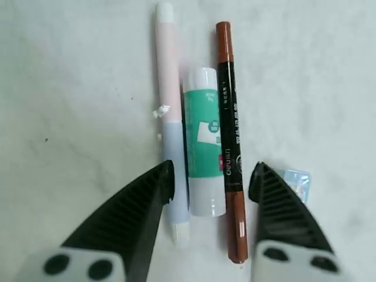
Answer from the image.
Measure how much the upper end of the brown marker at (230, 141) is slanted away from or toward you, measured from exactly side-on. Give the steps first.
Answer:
Ends: upper (222, 21); lower (239, 262)
Axis, lower to upper (right, down, forward): (-0.07, -1.00, 0.04)
Result: 1 degree away
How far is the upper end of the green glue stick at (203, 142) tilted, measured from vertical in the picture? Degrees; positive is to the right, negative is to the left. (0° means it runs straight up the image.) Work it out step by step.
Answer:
Ends: upper (197, 67); lower (209, 216)
Result: -5
